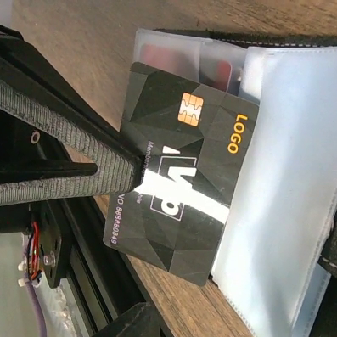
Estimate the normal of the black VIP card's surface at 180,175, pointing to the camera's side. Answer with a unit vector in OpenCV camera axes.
(-0.52, 0.16, -0.84)
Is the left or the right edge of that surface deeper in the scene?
Left.
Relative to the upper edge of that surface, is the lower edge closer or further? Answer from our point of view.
Further.
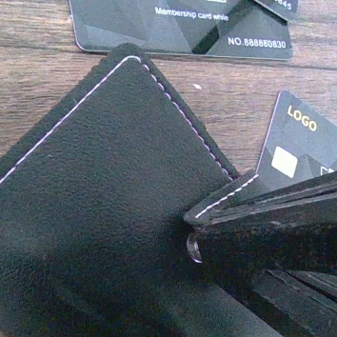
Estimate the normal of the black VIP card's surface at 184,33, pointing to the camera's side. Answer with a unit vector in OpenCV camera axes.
(0.45, -0.21, -0.87)
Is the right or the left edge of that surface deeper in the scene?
Right.
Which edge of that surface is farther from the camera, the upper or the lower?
Upper.
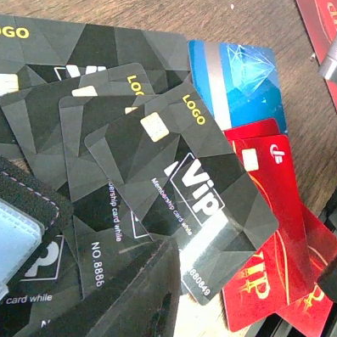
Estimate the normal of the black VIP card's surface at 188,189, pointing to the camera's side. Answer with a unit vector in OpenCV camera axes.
(0.32, -0.11, -0.94)
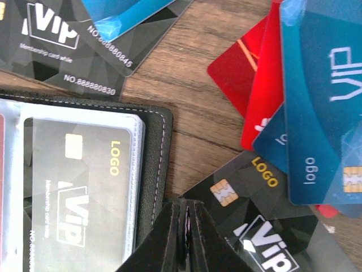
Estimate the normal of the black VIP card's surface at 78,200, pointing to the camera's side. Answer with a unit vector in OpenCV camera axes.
(-0.15, 0.09, -0.99)
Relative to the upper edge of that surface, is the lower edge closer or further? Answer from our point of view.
Further.
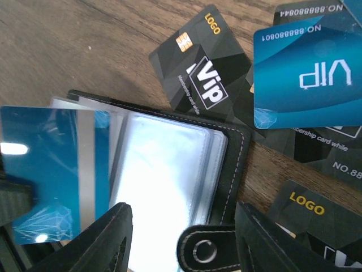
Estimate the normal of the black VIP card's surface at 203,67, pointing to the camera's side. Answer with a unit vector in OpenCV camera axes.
(-0.46, -0.06, -0.89)
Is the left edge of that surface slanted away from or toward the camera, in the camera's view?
Away.
